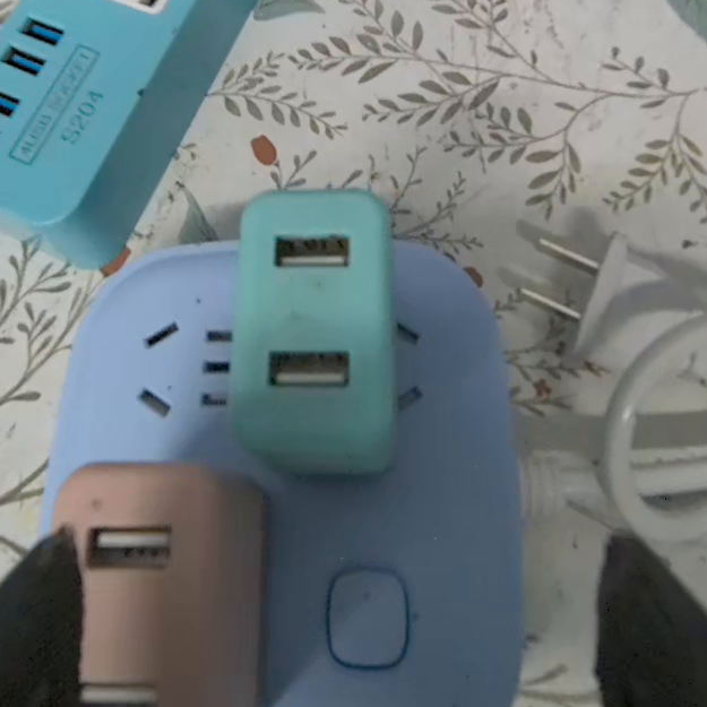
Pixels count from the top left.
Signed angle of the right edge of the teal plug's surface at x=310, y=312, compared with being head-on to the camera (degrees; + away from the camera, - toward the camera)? -7
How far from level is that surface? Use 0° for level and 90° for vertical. 6 degrees.
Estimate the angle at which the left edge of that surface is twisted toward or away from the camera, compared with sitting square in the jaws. Away by 6 degrees.
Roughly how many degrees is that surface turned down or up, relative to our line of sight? Up by 9 degrees.
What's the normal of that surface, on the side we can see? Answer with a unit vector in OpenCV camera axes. x=-0.07, y=-0.11, z=-0.99
